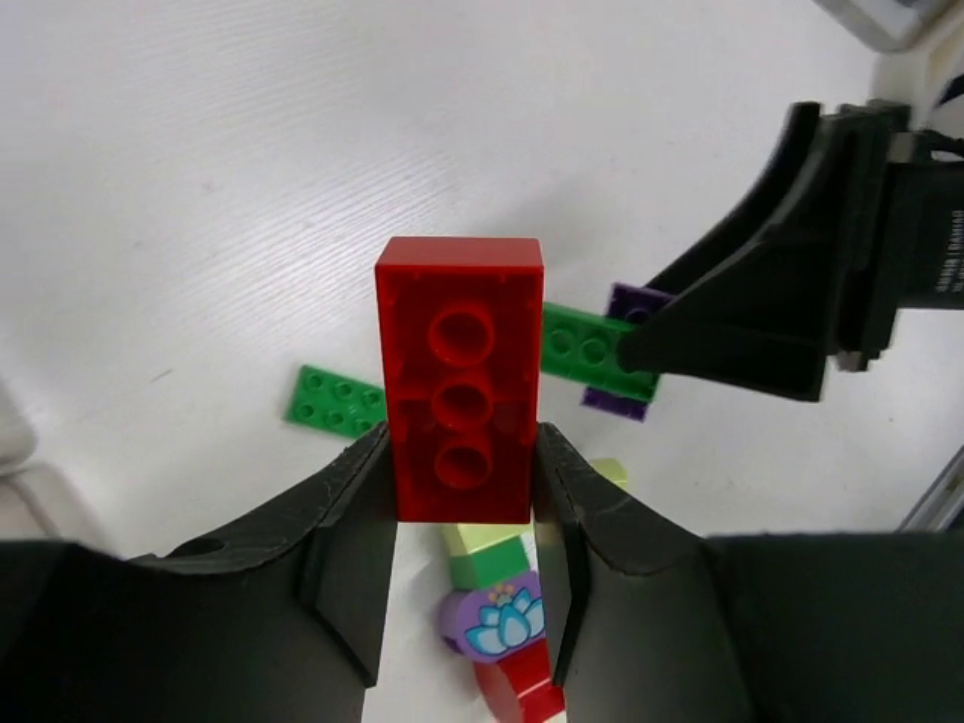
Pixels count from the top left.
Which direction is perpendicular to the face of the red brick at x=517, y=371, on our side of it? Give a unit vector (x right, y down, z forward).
x=-0.04, y=0.48, z=-0.87
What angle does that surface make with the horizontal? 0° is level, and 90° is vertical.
42 degrees
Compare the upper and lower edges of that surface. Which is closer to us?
upper
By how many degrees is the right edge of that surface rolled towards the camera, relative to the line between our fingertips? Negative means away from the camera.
2
